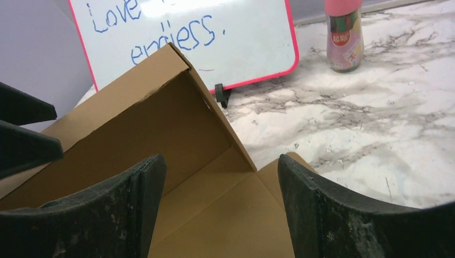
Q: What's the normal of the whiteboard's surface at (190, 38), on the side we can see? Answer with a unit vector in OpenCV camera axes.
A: [-0.35, 0.22, -0.91]
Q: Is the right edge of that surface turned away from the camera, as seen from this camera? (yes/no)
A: no
